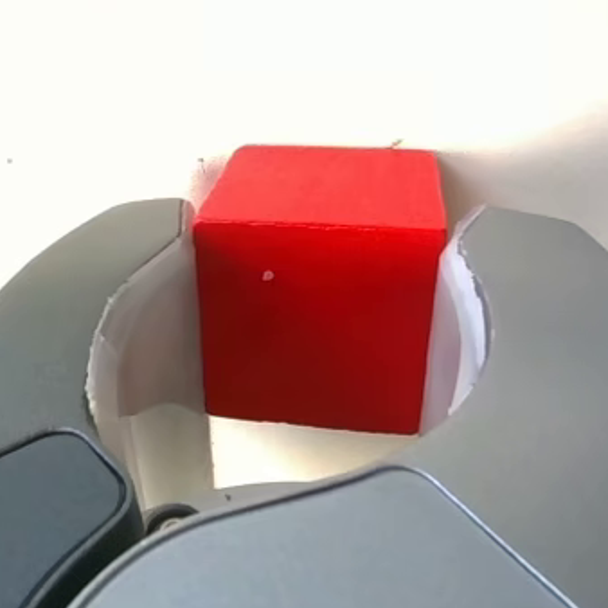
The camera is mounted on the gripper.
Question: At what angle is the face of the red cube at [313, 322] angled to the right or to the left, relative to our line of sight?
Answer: left by 5 degrees

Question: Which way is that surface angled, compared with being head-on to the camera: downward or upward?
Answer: down

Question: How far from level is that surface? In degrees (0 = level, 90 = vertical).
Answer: 3 degrees

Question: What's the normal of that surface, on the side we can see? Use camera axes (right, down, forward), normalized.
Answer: x=-0.08, y=0.46, z=-0.88

